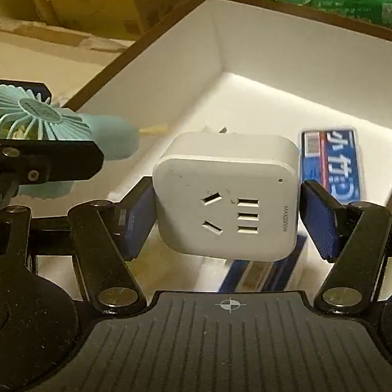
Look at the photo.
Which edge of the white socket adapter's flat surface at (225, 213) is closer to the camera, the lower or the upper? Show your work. Normal (right, down, forward): [-0.23, 0.51, -0.83]
Result: The upper edge
